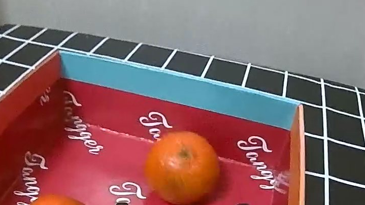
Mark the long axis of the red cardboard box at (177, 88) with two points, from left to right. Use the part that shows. (58, 61) and (295, 117)
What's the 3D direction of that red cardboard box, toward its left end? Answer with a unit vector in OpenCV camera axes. (-0.96, -0.23, 0.18)
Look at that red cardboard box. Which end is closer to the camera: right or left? right
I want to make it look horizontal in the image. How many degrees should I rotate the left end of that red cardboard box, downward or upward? turn it down by 13 degrees
